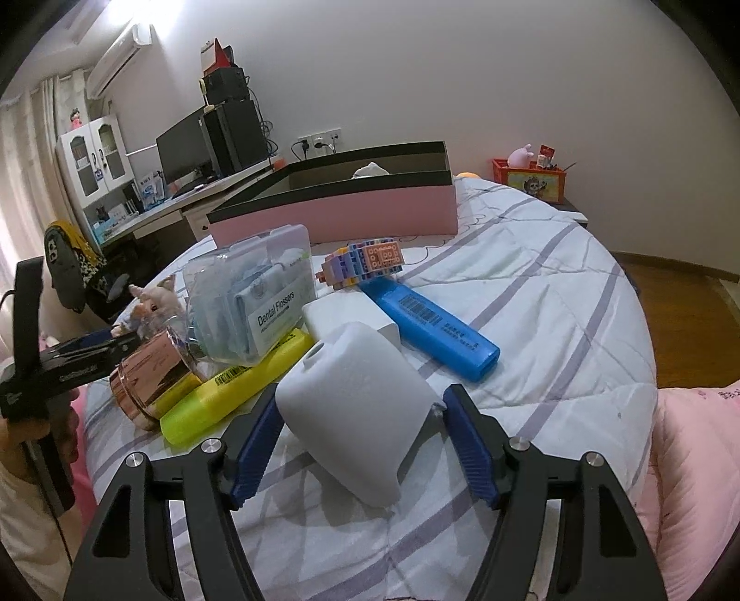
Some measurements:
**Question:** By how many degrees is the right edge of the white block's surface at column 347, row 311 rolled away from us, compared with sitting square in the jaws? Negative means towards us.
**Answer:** -10

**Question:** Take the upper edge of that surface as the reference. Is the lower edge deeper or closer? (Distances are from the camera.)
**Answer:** closer

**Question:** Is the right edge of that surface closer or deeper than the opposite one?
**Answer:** closer

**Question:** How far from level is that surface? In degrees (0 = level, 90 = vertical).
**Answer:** 3°

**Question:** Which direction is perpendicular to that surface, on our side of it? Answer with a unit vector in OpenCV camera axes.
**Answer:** [-0.15, -0.82, -0.55]

